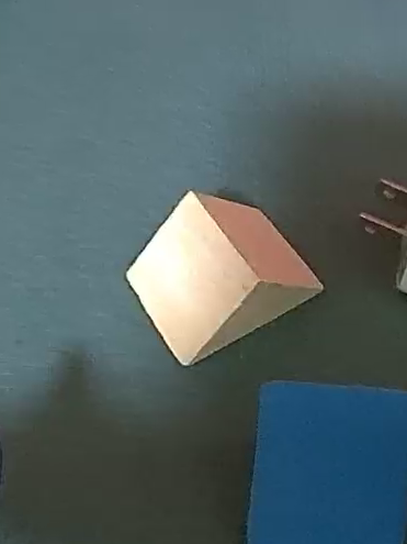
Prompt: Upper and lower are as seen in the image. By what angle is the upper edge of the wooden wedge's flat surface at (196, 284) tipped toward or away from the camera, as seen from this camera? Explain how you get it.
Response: Normal (right, down, forward): x=-0.63, y=-0.10, z=-0.77
Result: 7 degrees away

